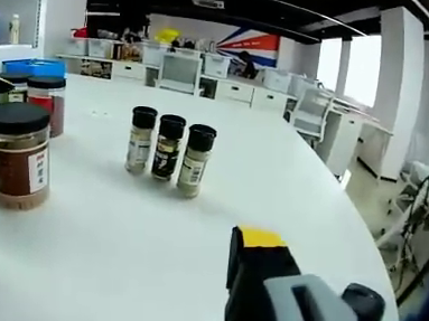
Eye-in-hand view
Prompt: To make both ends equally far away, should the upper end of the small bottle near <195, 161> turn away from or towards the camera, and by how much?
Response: turn it away from the camera by 25 degrees

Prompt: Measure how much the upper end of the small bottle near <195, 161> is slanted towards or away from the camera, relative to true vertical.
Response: away from the camera by 1 degree

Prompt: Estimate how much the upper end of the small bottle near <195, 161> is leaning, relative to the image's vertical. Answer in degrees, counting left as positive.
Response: -17

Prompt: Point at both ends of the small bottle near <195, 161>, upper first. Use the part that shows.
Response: <205, 125> and <184, 196>

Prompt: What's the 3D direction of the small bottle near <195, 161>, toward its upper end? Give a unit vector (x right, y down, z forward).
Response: (0.28, -0.88, -0.39)

